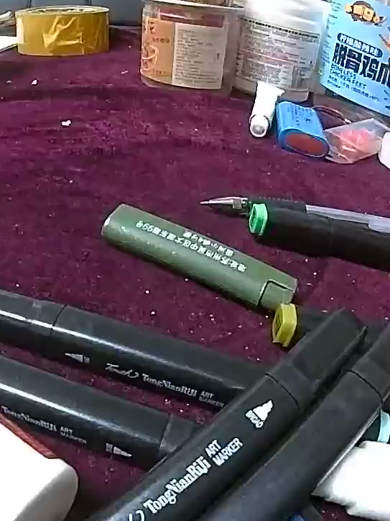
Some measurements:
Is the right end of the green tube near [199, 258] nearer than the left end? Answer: Yes.
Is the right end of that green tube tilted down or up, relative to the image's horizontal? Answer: Down.
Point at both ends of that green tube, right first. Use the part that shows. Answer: [292, 301] and [105, 220]
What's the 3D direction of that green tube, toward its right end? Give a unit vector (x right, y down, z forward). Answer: (0.91, 0.38, -0.17)
